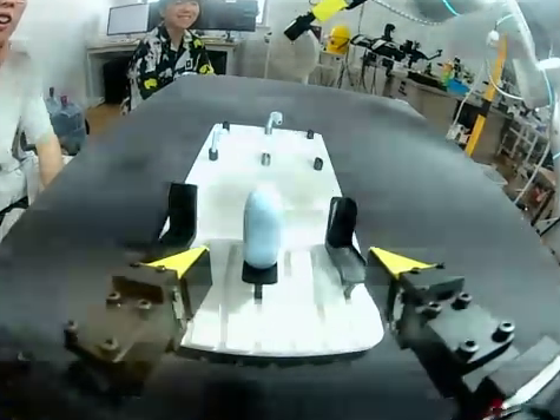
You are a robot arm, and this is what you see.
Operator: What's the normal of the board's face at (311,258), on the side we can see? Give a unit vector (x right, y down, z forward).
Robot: x=0.12, y=-0.74, z=-0.66
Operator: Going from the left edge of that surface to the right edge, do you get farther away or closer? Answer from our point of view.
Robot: Farther away
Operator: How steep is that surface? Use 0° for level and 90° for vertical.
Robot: 0°
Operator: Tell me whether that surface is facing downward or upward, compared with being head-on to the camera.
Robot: Up
